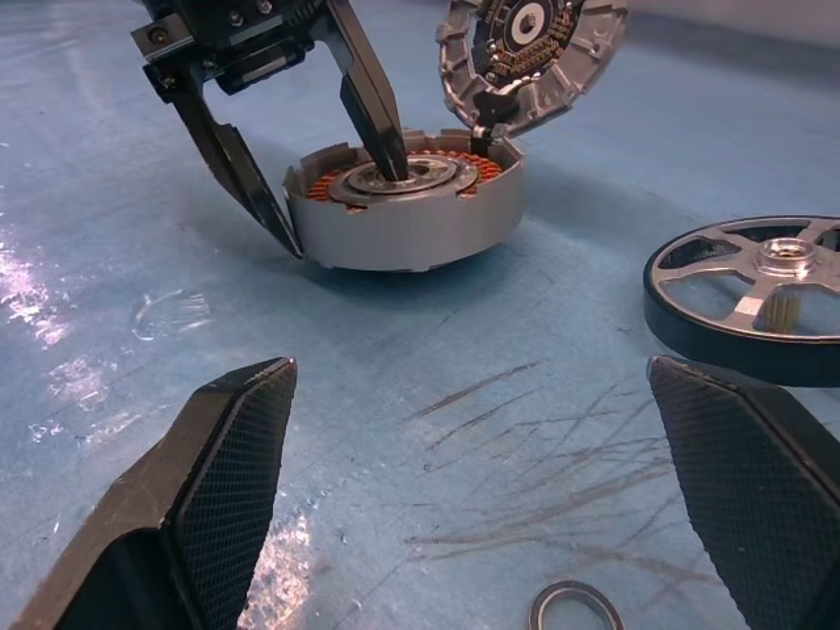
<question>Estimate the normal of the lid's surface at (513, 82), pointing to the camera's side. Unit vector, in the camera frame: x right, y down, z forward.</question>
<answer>x=-0.48, y=0.15, z=-0.86</answer>
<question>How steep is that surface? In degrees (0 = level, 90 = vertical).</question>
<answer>63 degrees</answer>
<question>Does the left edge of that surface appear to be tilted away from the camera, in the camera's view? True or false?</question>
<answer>true</answer>
